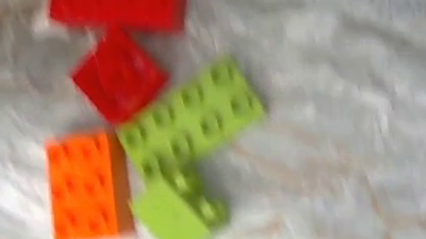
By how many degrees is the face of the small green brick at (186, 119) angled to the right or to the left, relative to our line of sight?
19 degrees to the left.
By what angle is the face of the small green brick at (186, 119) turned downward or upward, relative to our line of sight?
6 degrees upward.
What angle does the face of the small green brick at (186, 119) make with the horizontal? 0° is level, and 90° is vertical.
1 degree.
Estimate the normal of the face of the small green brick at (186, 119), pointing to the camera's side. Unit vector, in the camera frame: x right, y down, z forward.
x=-0.28, y=-0.10, z=-0.95
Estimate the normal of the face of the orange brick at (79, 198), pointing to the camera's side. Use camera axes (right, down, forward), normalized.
x=-0.27, y=-0.08, z=-0.96
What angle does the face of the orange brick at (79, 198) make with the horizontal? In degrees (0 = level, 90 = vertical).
1 degree.
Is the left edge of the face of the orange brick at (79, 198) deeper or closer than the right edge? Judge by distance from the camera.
Deeper.
